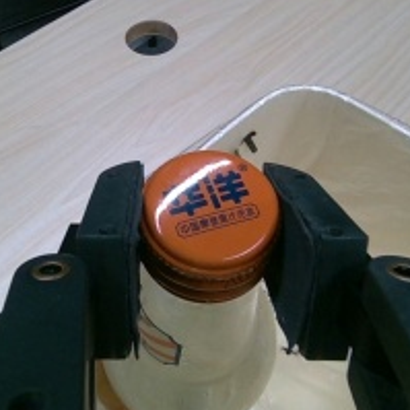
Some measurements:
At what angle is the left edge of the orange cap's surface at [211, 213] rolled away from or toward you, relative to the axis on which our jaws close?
1 degree away from me
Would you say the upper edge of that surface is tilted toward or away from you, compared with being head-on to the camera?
Away from me
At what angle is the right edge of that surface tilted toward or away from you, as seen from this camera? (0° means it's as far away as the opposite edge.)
4 degrees away from me
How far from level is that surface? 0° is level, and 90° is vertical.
9 degrees
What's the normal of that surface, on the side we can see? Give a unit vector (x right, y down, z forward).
(0.04, -0.61, -0.79)
